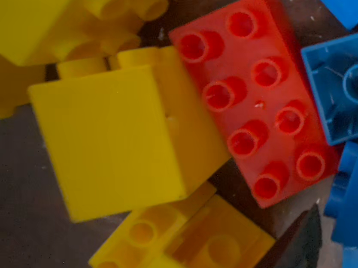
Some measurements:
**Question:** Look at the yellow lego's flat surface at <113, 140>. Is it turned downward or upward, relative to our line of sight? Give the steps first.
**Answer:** Normal (right, down, forward): [-0.51, 0.31, -0.81]
Result: downward

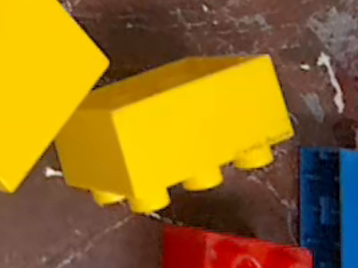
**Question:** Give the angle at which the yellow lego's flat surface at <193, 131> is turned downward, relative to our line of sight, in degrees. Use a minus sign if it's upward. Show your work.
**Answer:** Normal (right, down, forward): [0.59, 0.03, -0.81]
Result: 2

